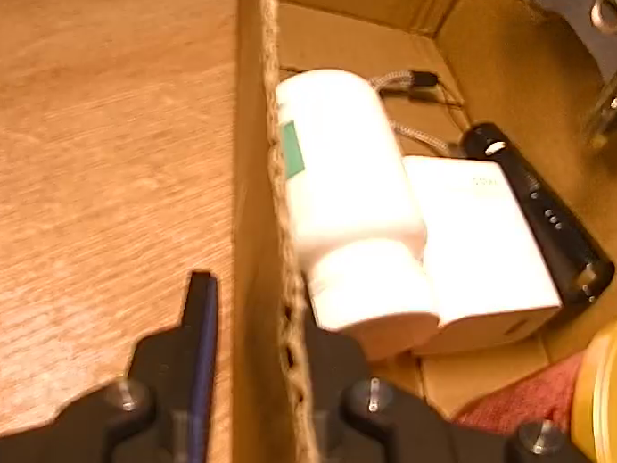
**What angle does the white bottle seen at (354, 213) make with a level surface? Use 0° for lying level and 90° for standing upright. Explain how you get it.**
Ends: lower (382, 358); upper (322, 68)
Axis, upper to lower (right, down, forward): [0.14, 0.88, -0.46]
Up: [0.37, -0.55, -0.75]
Result: 5 deg

